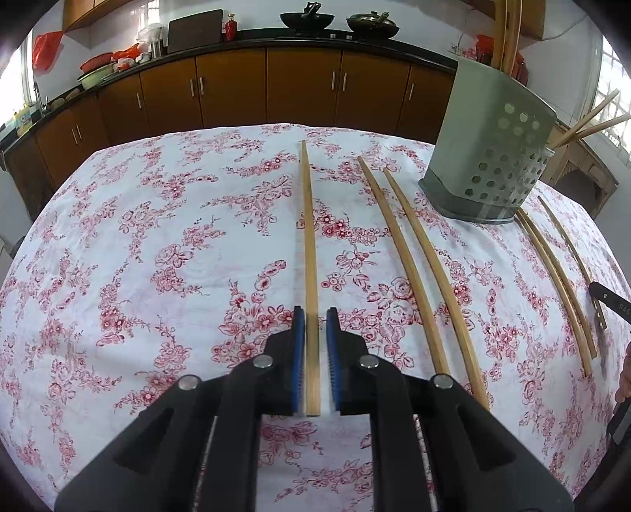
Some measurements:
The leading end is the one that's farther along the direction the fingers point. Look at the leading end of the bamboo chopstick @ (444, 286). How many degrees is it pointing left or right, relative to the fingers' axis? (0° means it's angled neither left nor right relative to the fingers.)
8 degrees left
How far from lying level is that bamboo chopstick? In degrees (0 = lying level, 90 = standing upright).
0 degrees
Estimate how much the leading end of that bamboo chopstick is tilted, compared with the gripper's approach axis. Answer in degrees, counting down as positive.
-37
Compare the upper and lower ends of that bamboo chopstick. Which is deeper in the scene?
the upper end
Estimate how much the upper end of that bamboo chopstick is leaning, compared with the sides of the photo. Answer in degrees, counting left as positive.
22
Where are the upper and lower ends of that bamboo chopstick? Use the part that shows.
(384, 168) and (483, 411)
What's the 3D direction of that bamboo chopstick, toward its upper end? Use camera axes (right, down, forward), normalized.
(-0.11, -0.78, 0.61)
